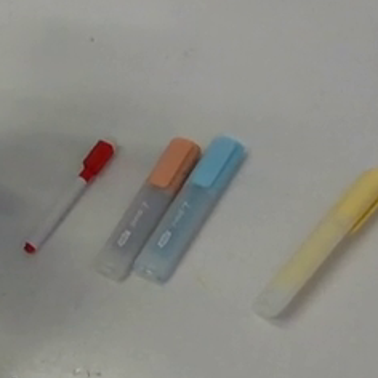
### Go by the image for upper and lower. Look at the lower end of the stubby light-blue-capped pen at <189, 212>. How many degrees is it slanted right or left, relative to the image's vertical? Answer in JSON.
{"direction": "left", "degrees": 33}

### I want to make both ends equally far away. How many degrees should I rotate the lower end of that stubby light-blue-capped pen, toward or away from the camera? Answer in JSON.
{"turn": "away", "degrees": 21}

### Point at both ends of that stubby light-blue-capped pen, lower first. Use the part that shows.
<146, 279> and <235, 140>

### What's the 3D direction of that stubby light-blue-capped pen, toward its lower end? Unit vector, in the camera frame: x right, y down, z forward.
(-0.47, 0.80, -0.38)

